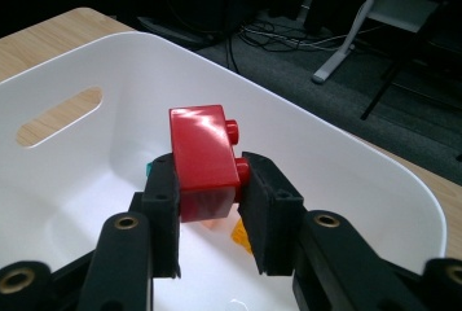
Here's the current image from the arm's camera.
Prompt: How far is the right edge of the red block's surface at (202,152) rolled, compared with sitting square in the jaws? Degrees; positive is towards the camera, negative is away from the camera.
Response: 0

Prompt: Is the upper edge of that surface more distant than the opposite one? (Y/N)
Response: Y

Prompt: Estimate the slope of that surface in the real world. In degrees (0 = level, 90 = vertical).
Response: 9°

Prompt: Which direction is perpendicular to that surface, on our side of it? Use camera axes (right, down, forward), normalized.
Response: [0.14, -0.50, -0.86]

